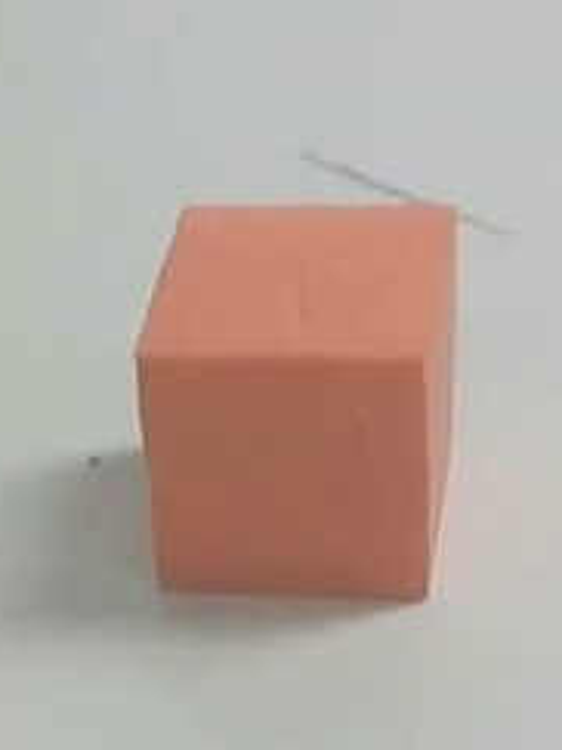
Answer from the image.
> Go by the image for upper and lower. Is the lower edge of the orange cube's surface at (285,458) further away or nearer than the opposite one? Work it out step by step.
Normal (right, down, forward): [-0.14, 0.59, -0.79]
Result: further away
